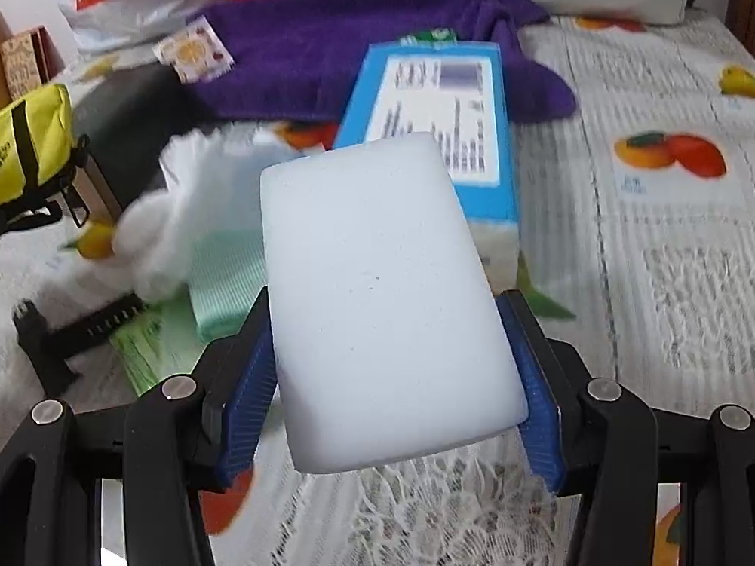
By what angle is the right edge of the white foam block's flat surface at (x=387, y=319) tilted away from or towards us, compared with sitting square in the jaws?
Towards by 5°
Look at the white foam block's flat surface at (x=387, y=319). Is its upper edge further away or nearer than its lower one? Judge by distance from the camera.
Further away
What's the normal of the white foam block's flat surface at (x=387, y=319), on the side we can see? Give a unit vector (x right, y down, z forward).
[-0.11, -0.43, -0.90]
